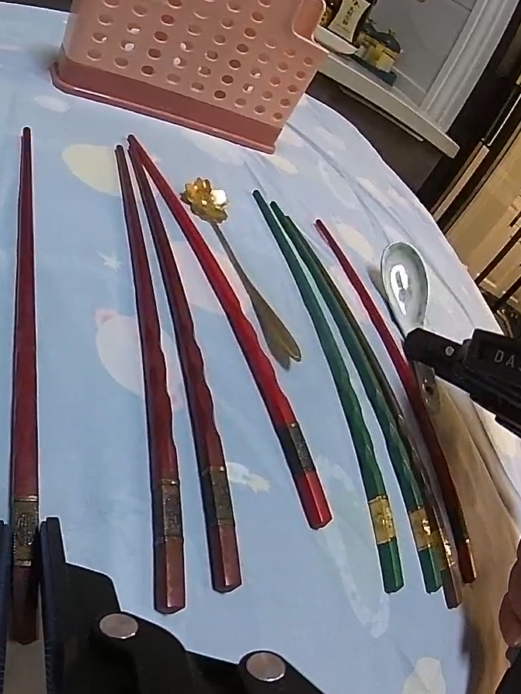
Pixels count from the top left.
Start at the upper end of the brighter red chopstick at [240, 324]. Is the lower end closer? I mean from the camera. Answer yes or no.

yes

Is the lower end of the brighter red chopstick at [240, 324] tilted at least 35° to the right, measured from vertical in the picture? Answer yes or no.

no

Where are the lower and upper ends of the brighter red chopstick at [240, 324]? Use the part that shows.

[321, 527] and [129, 136]

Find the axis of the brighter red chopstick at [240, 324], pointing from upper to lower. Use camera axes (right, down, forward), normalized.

x=0.40, y=0.81, z=-0.43

